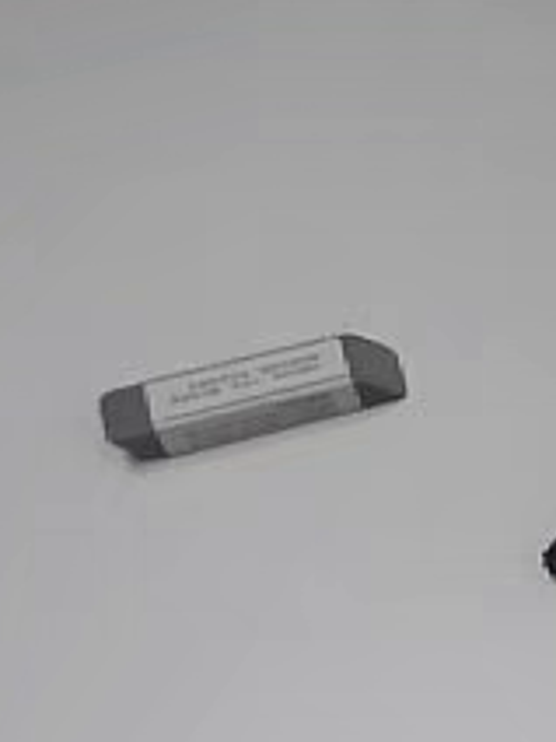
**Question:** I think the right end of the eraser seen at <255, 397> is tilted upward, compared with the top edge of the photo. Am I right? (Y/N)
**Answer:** Y

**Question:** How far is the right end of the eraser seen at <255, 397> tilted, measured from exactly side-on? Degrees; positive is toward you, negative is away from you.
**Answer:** 5

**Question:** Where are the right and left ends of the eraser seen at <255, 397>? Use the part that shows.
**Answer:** <397, 359> and <107, 437>

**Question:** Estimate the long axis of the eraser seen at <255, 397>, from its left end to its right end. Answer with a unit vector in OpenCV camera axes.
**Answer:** [0.95, -0.30, -0.07]

